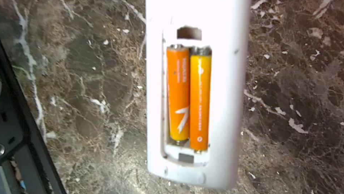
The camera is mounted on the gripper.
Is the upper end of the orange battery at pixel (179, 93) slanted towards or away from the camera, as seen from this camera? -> towards
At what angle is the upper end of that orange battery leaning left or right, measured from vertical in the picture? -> 2° left
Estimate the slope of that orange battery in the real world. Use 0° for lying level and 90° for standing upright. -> 33°
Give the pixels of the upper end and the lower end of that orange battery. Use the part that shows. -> (177, 44) and (180, 142)
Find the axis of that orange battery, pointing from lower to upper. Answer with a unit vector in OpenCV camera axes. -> (-0.04, -0.95, -0.30)
